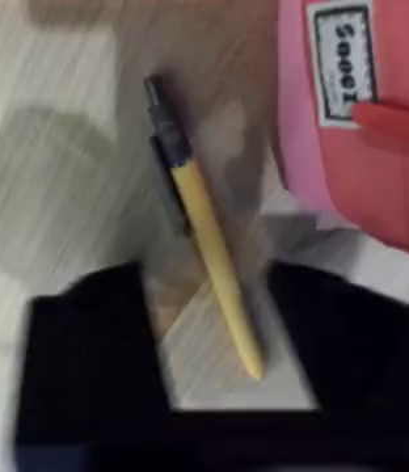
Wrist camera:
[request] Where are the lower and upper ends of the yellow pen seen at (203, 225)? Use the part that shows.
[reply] (259, 378) and (149, 76)
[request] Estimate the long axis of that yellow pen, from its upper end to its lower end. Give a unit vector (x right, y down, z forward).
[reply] x=0.30, y=0.84, z=0.44
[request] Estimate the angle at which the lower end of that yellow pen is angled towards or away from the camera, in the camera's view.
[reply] 28 degrees away.
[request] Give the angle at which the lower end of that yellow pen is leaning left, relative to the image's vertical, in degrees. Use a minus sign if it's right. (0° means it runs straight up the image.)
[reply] -20
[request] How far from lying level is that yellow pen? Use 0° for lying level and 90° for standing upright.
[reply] 0 degrees.
